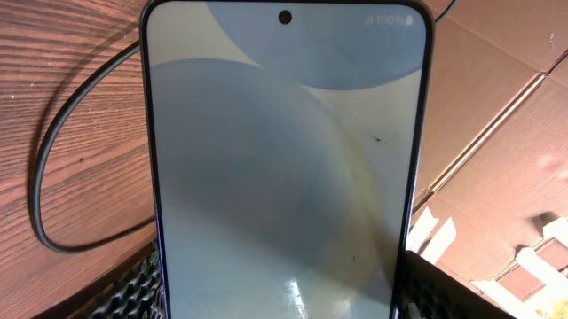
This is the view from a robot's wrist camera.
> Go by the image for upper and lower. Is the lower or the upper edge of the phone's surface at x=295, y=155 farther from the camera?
Lower.
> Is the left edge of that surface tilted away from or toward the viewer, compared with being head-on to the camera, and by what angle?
0 deg.
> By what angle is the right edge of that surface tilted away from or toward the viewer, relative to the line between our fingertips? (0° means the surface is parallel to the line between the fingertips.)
Toward by 2 deg.
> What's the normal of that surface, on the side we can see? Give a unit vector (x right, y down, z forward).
x=-0.03, y=0.23, z=-0.97
